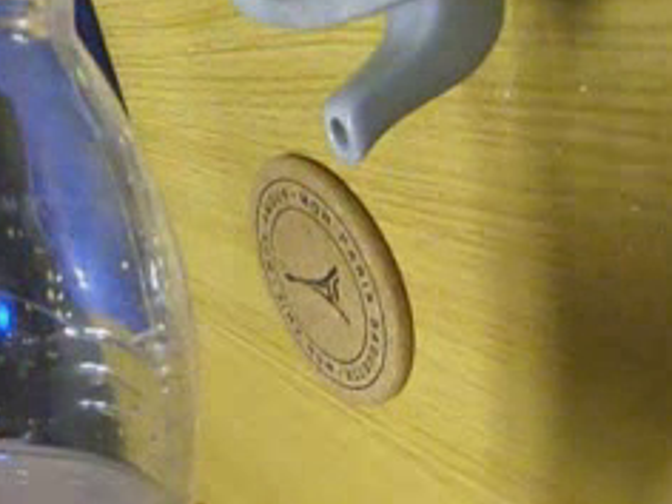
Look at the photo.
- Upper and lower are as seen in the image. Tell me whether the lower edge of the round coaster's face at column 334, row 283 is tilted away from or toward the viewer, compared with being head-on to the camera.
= Away.
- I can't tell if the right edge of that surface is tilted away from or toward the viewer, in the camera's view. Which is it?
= Toward.
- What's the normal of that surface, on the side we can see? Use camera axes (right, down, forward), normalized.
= x=-0.83, y=0.37, z=-0.42
